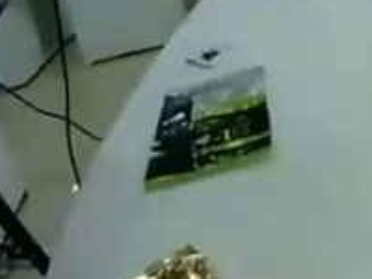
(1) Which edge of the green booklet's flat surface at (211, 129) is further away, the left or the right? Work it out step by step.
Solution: Normal (right, down, forward): x=-0.36, y=-0.77, z=-0.53
Result: the left edge
